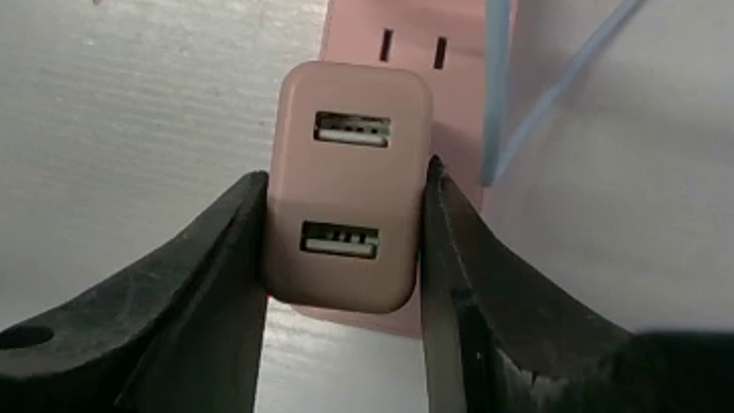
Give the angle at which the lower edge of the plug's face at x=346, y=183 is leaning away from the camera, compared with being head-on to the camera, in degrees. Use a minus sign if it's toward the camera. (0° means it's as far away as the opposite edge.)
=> 0
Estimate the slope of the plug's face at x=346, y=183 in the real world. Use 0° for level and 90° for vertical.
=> 8 deg
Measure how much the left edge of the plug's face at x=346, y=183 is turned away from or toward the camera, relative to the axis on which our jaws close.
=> 0 deg
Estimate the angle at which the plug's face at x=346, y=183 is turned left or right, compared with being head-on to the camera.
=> 3 deg left
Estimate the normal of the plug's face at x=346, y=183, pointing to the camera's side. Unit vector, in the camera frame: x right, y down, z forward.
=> x=-0.03, y=0.03, z=-1.00
